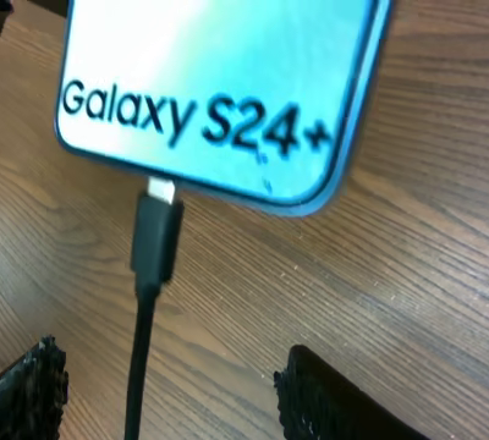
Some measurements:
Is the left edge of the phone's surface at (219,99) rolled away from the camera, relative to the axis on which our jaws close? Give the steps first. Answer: Normal (right, down, forward): [-0.41, 0.03, -0.91]
Line between the fingertips: [0.99, 0.01, 0.15]
Result: Yes
